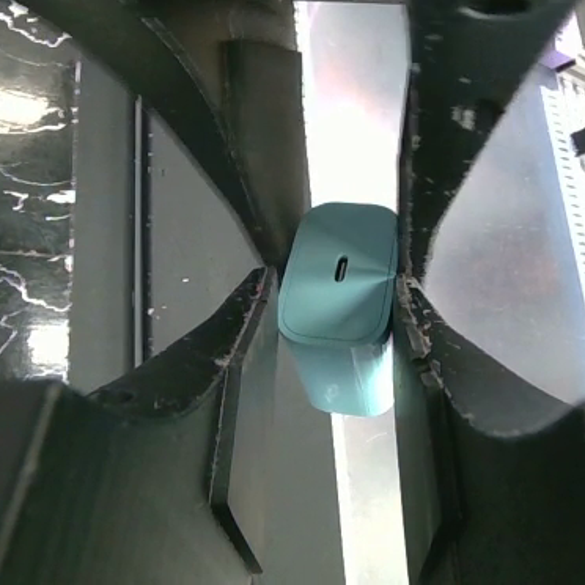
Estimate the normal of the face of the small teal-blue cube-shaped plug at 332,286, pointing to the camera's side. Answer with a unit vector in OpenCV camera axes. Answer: (-0.12, -0.52, -0.85)
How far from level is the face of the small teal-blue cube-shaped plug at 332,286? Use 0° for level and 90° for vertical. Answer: 44 deg
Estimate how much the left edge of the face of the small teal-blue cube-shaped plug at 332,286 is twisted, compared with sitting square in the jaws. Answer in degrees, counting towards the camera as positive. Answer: -3
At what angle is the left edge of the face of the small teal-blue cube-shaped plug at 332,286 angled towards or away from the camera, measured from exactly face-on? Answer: away by 4 deg
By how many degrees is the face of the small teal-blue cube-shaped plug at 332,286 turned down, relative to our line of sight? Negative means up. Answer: -32
